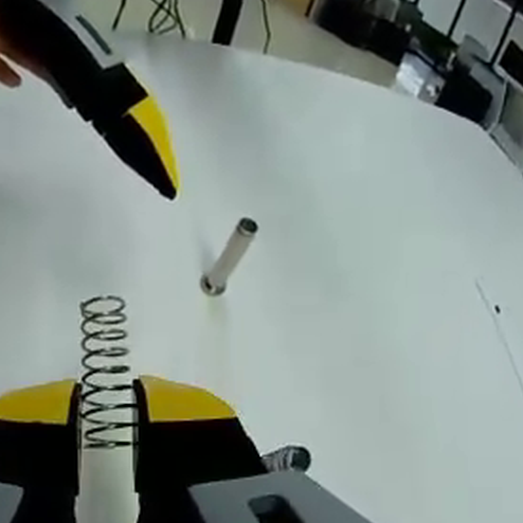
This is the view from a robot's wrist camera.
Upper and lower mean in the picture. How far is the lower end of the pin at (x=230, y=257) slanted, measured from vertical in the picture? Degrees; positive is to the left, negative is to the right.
32
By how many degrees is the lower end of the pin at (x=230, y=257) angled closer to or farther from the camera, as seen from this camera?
46 degrees farther
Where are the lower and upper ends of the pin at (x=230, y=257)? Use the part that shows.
(x=206, y=294) and (x=252, y=219)
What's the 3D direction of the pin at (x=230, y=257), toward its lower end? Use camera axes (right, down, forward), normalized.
x=-0.43, y=0.59, z=0.69
